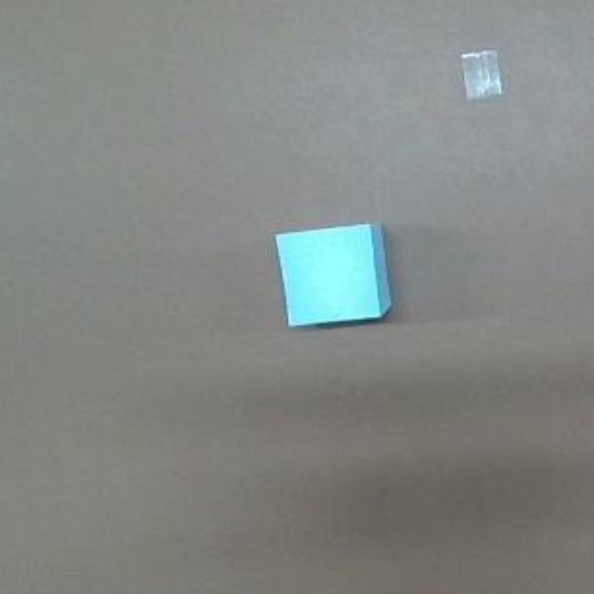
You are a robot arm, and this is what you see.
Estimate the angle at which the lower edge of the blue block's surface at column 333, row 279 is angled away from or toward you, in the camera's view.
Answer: Away by 2 degrees.
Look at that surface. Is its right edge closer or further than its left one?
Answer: Closer.
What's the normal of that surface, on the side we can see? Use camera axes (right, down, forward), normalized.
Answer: x=-0.29, y=0.06, z=-0.95
